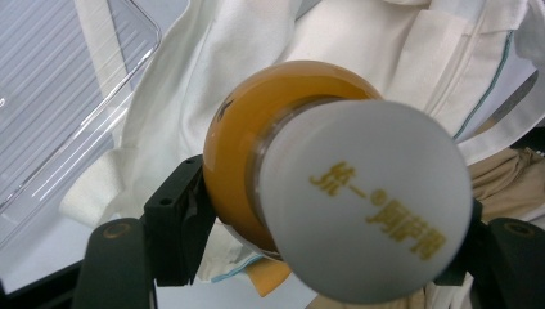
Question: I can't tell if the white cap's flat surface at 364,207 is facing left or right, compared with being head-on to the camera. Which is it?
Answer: Right

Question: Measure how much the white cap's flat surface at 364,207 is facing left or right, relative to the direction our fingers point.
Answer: Right by 5°

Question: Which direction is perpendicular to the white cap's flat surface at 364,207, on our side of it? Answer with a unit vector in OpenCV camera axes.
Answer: (0.07, 0.03, -1.00)

